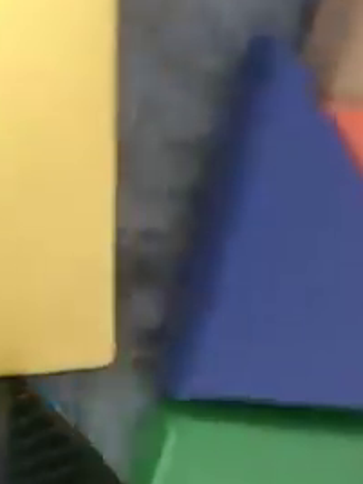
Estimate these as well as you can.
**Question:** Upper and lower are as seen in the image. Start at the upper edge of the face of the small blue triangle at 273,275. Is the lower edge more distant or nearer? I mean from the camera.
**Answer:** More distant.

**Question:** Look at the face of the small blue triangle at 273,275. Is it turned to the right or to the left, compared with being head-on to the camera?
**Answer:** Right.

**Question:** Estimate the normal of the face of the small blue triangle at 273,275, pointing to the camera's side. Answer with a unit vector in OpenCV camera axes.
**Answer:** (0.33, 0.34, -0.88)

